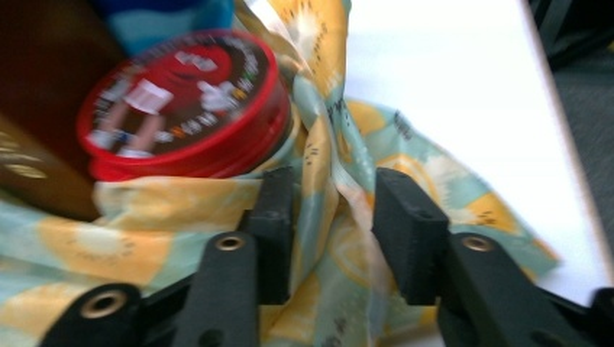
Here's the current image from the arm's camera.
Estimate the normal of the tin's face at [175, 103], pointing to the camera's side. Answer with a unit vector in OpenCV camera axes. (-0.18, -0.53, -0.83)
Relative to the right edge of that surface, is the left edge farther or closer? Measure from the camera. Farther
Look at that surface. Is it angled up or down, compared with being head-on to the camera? Up
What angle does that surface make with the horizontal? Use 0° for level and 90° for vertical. 5°
